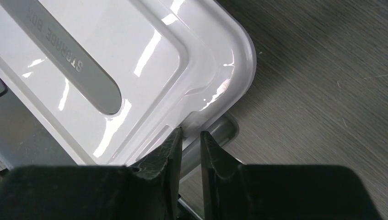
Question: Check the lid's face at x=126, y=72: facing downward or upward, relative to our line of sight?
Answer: downward

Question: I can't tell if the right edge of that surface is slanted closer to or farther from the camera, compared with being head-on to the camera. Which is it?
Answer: closer to the camera

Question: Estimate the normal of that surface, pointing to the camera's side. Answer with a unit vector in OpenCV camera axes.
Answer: x=-0.38, y=0.28, z=-0.88

